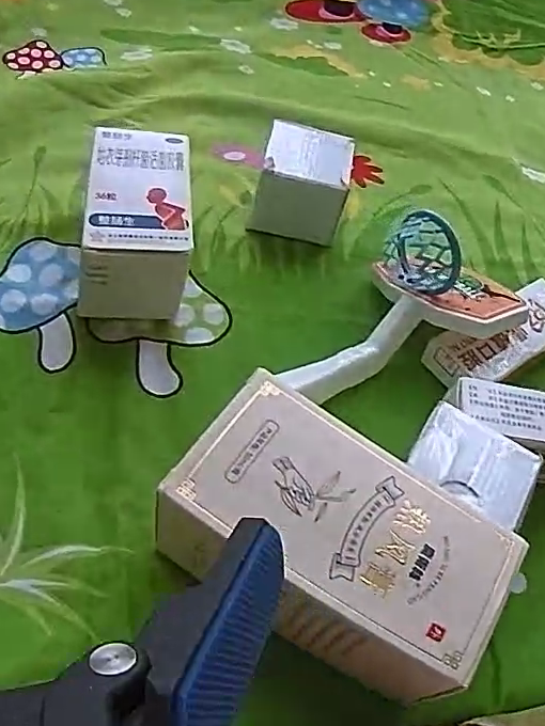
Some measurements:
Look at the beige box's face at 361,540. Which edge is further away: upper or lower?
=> The upper edge
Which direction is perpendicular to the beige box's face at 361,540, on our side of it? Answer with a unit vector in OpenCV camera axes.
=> x=0.17, y=-0.54, z=-0.82
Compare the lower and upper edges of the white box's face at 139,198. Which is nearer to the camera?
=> The lower edge
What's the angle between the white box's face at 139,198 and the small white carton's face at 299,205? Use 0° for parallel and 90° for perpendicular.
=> 86°
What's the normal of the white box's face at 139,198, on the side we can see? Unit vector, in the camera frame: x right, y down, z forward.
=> x=0.24, y=-0.54, z=-0.81
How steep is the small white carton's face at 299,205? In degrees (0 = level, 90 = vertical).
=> 87°
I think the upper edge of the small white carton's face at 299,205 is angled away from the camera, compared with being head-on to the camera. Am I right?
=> No
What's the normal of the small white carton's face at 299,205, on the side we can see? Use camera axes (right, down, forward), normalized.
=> x=-0.12, y=0.77, z=-0.63
